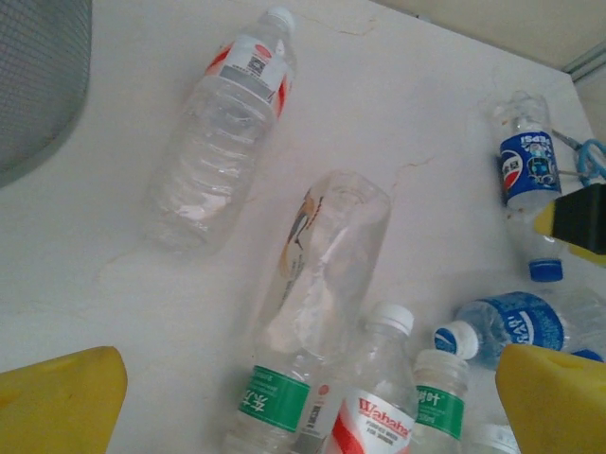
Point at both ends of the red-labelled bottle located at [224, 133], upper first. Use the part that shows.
[286, 9] and [167, 248]
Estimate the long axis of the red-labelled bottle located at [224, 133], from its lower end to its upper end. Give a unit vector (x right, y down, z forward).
(0.29, -0.86, 0.42)
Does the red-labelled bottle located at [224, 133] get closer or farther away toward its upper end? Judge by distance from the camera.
farther away
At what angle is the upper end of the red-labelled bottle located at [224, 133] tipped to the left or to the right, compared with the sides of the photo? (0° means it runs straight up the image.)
27° right
